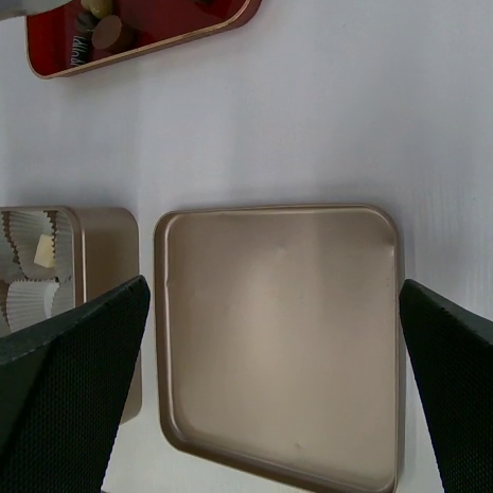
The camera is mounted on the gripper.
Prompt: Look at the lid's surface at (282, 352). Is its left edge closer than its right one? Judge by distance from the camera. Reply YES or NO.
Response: NO

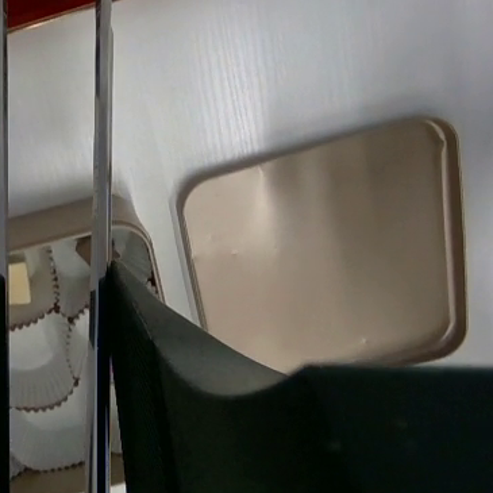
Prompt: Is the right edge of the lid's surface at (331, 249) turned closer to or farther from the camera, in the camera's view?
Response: farther

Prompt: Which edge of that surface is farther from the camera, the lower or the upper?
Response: lower

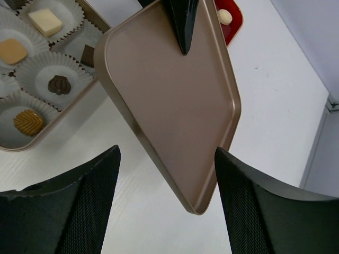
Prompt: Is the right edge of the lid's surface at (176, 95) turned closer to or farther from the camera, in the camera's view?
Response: farther

